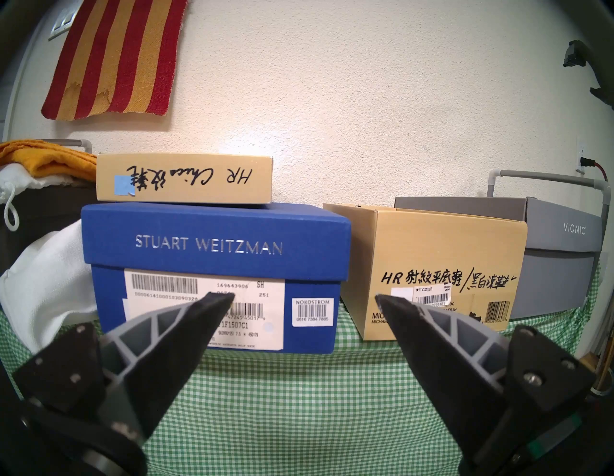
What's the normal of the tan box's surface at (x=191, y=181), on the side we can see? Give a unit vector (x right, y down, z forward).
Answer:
(0.19, 0.22, -0.96)
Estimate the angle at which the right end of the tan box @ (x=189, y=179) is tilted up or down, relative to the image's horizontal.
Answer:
0°
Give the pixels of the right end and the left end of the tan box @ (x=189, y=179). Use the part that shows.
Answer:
(x=272, y=181) and (x=96, y=180)
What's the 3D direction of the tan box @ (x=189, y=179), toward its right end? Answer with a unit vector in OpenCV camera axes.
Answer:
(0.98, 0.00, 0.19)
